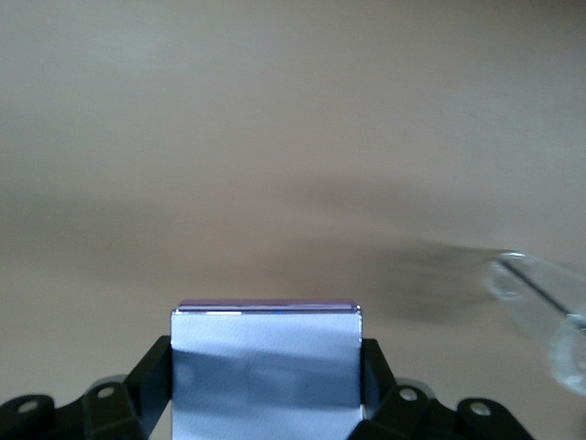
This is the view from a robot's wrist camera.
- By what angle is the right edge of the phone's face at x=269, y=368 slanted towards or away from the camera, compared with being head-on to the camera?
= 4° towards the camera
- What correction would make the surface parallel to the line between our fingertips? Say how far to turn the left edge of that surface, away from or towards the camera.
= turn it 1° towards the camera
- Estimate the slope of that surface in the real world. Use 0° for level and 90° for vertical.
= 16°
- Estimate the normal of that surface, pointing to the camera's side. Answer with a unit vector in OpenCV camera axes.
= (-0.01, -0.01, -1.00)
